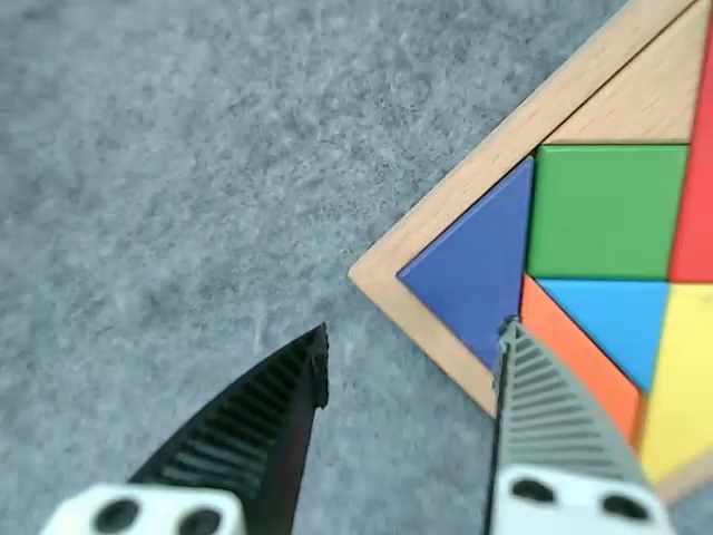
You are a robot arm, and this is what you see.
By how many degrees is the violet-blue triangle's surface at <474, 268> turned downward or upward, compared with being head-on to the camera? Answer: 18° downward
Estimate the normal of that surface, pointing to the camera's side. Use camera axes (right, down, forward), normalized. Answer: [-0.13, 0.30, -0.95]
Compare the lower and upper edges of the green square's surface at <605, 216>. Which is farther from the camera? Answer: the lower edge
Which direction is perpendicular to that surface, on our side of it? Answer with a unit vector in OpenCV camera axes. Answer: [-0.11, 0.30, -0.95]
